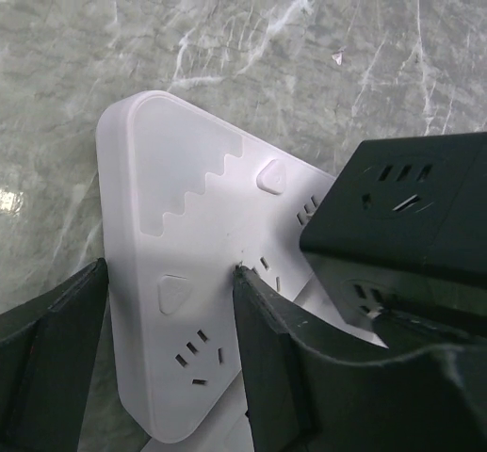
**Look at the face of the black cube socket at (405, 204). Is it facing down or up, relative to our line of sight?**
up

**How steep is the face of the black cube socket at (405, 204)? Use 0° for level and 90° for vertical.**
77°

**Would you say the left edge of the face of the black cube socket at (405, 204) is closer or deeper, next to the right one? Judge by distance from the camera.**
deeper

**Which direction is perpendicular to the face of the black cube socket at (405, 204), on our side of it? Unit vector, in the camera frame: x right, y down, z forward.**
(-0.55, -0.60, -0.59)

